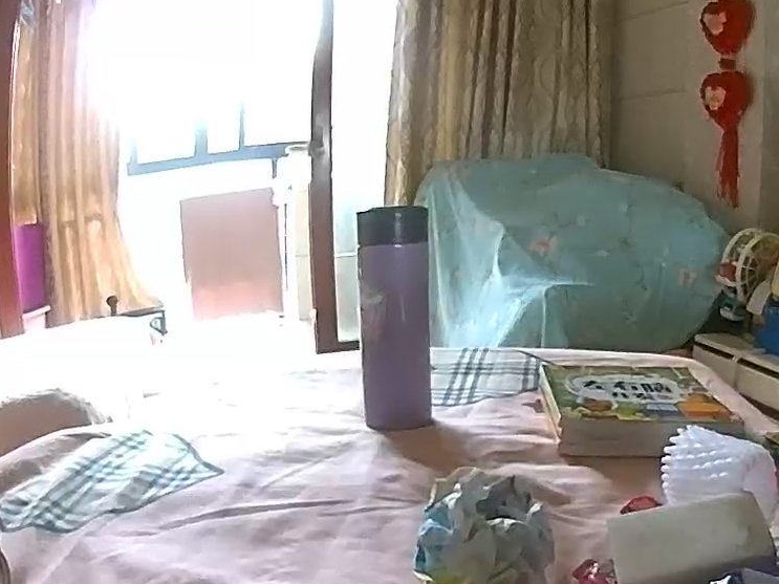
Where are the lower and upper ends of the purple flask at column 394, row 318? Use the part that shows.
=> column 401, row 430 and column 389, row 206
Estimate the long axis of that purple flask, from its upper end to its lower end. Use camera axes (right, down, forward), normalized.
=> x=0.06, y=1.00, z=0.04
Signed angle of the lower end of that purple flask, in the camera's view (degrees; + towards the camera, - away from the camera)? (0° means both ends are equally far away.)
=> -5
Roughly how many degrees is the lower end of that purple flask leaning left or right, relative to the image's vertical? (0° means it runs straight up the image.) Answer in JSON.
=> {"direction": "right", "degrees": 3}
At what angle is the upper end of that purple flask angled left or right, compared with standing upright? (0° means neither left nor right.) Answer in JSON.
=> {"direction": "left", "degrees": 1}
